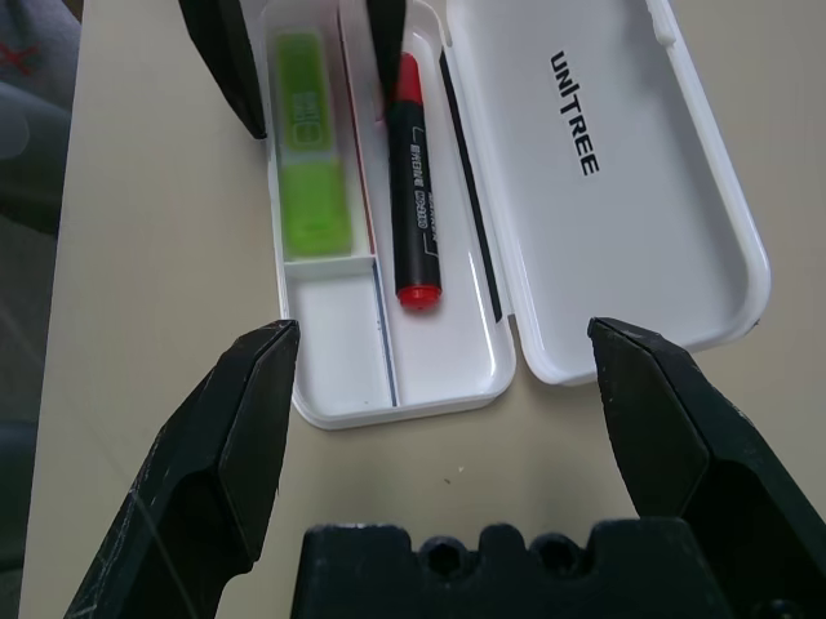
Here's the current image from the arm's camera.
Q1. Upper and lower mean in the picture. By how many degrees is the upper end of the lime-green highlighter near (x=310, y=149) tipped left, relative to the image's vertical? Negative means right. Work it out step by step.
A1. Ends: upper (x=298, y=30); lower (x=321, y=255)
Result: 6

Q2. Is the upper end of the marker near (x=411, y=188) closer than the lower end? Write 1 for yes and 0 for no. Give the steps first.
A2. Ends: upper (x=403, y=53); lower (x=418, y=310)
Axis, lower to upper (right, down, forward): (-0.05, -0.95, 0.32)
Result: 0

